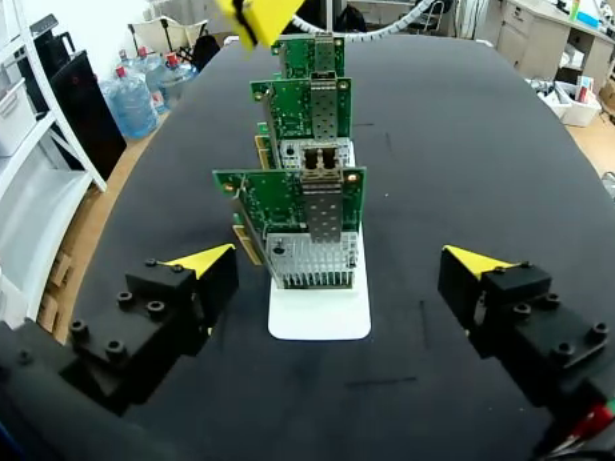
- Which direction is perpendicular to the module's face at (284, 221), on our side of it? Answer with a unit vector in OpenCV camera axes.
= (-0.03, 0.81, -0.59)
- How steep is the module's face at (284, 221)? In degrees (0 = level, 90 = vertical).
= 85 deg
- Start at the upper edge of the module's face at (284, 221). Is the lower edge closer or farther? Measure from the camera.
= Farther
